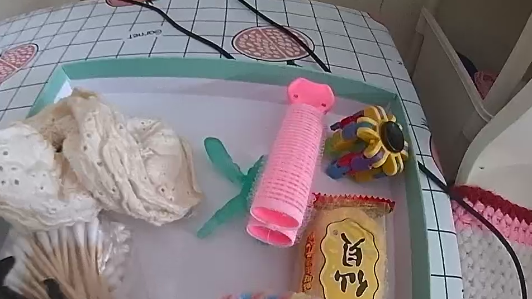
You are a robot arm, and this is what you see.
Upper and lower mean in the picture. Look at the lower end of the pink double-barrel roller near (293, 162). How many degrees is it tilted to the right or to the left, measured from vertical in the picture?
To the left by 17°.
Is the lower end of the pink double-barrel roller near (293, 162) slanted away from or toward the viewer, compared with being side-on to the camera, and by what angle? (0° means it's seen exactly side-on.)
Toward the viewer by 52°.
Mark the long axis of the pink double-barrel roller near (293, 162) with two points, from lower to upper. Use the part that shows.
(267, 243) and (315, 81)
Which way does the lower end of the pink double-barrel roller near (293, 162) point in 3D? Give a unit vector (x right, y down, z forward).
(-0.25, 0.62, -0.75)
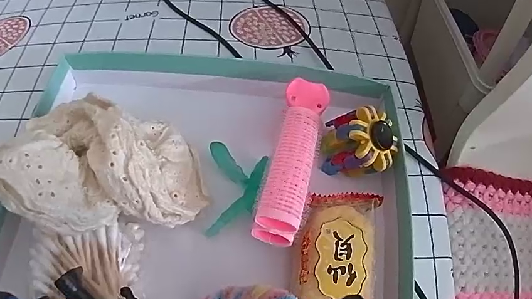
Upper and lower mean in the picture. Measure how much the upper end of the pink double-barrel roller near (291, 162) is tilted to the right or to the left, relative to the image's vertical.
To the right by 14°.
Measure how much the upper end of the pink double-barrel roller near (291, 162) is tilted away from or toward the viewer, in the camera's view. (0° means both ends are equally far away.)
Away from the viewer by 45°.
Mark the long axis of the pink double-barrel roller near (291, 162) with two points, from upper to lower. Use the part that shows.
(310, 80) and (269, 243)
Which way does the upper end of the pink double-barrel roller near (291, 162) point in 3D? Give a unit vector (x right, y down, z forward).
(0.22, -0.70, 0.68)
